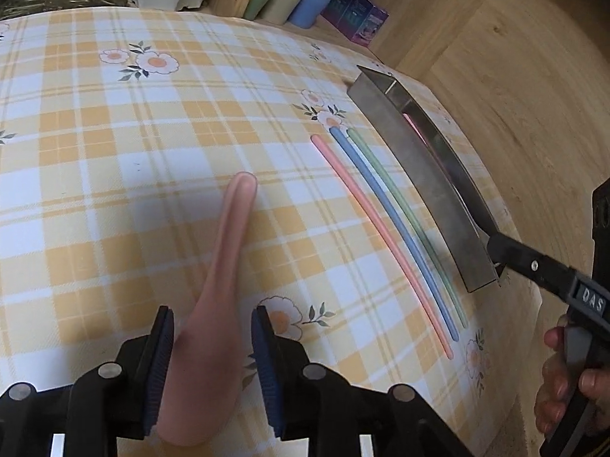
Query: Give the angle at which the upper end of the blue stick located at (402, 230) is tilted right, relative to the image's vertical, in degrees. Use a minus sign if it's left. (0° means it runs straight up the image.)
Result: -30
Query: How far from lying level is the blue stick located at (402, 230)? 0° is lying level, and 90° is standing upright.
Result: 0 deg
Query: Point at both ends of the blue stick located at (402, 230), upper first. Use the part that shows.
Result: (331, 127) and (456, 342)
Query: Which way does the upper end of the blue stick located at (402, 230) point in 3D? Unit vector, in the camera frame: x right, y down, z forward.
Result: [-0.51, -0.84, 0.17]
